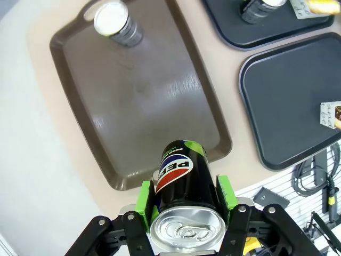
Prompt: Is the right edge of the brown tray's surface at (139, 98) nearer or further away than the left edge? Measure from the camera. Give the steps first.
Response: Normal (right, down, forward): (-0.07, 0.26, -0.96)
Result: nearer

